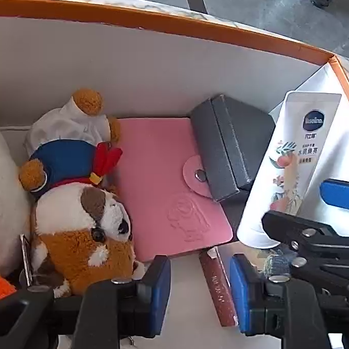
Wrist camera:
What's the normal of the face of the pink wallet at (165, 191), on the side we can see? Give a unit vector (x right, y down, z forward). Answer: [0.37, -0.39, -0.84]
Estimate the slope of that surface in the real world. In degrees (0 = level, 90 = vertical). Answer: 3 deg.
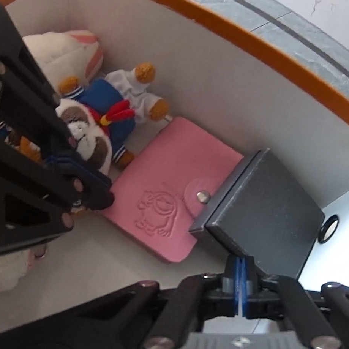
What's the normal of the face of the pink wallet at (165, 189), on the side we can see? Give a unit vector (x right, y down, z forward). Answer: [0.08, -0.48, -0.88]
